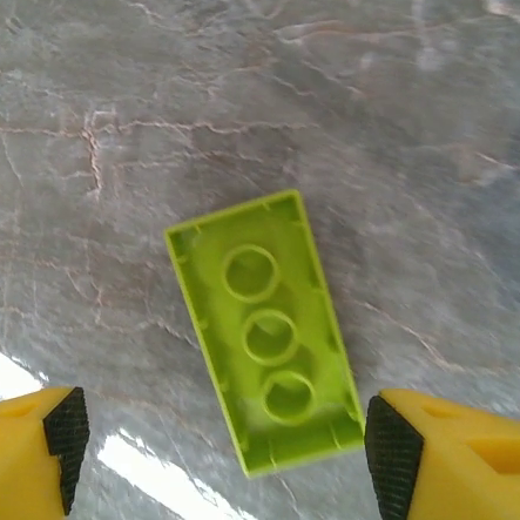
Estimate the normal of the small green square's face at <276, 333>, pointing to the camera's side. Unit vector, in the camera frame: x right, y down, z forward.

[0.05, 0.18, -0.98]

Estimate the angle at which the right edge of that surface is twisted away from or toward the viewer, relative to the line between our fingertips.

Toward the viewer by 1°.

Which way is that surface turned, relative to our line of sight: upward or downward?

Downward.

